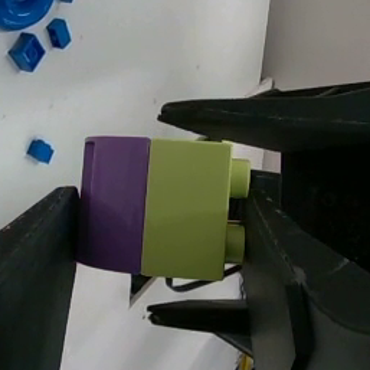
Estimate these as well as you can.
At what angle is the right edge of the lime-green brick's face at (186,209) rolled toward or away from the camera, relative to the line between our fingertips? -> 0 degrees
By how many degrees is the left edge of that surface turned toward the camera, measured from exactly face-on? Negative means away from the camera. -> -1
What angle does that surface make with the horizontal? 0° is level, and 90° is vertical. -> 70 degrees
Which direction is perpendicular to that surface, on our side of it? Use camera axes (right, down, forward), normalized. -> [-0.01, -0.01, -1.00]
